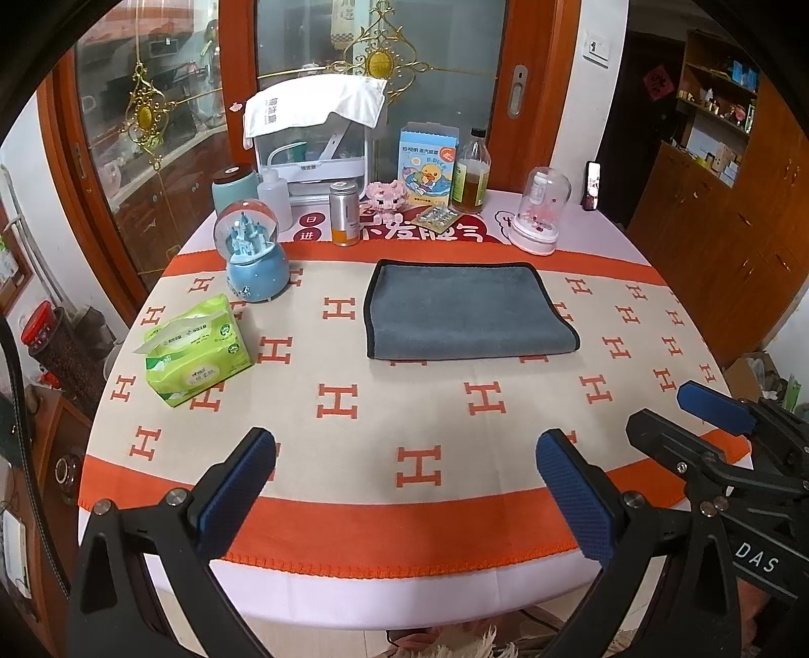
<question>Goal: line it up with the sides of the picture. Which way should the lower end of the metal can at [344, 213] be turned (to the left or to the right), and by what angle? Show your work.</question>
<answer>Ends: lower [346, 246]; upper [344, 180]
Result: Turn it 2° left.</answer>
